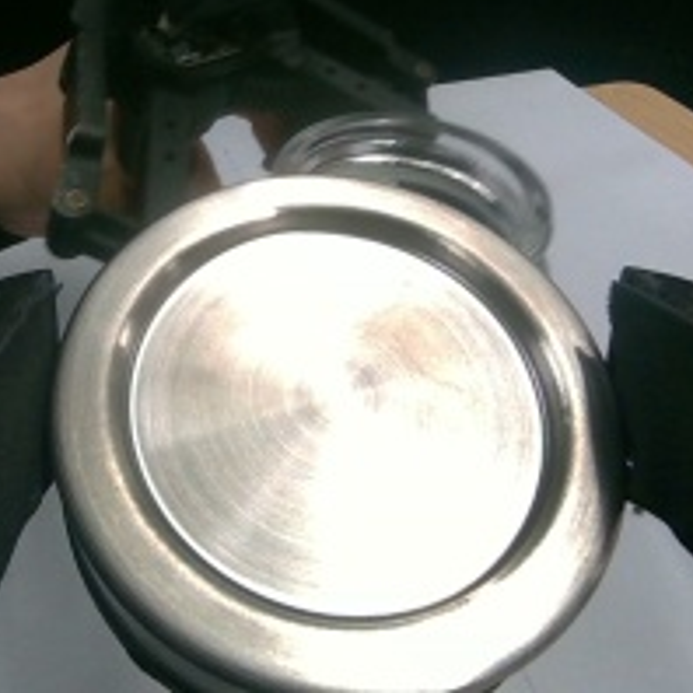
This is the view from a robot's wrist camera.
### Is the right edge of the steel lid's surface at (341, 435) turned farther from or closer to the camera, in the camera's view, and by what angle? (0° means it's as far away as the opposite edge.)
8 degrees farther

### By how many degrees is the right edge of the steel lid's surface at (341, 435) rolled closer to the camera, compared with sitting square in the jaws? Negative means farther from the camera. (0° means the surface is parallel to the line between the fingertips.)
-2

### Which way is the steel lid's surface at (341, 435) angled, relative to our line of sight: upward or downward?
up

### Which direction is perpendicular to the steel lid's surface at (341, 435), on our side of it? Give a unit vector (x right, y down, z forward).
x=0.14, y=-0.42, z=-0.90

